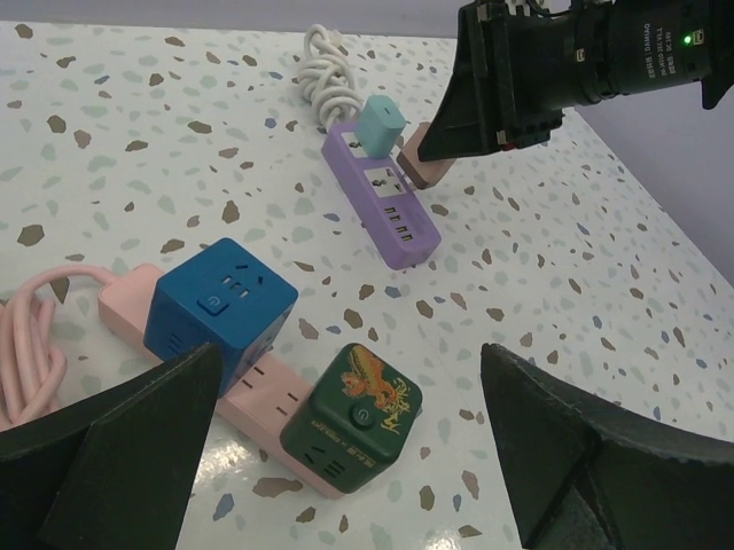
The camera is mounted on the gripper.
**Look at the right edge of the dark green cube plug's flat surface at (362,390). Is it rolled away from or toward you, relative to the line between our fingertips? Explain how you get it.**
Normal (right, down, forward): [0.42, -0.61, -0.67]
Line between the fingertips: [1.00, 0.00, 0.00]
Result: Away from me

